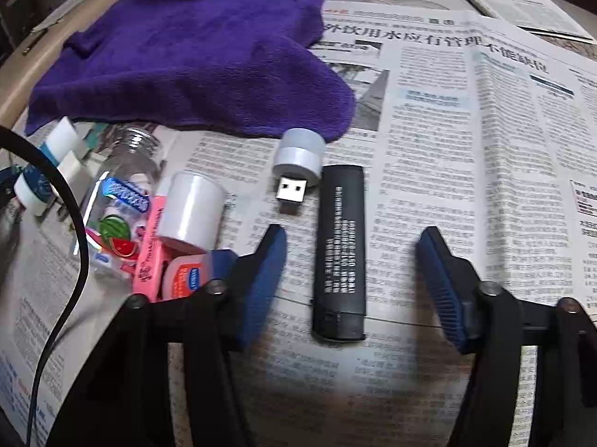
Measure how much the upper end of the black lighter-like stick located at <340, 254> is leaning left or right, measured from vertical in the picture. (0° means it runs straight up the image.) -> 1° right.
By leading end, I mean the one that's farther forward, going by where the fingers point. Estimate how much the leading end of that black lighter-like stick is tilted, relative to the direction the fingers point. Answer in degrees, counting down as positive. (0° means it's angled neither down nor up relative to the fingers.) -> -41
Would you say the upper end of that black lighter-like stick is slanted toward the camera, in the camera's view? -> No.
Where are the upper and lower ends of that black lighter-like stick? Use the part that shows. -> <341, 164> and <339, 343>
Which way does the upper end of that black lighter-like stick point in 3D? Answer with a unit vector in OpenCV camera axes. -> [0.08, -0.93, 0.36]
